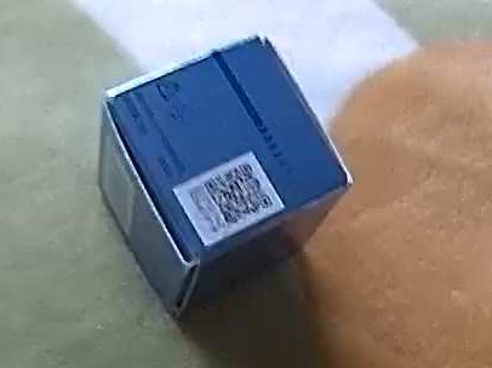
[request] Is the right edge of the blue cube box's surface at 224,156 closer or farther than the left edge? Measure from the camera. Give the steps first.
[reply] Normal (right, down, forward): [0.18, -0.42, -0.89]
Result: farther
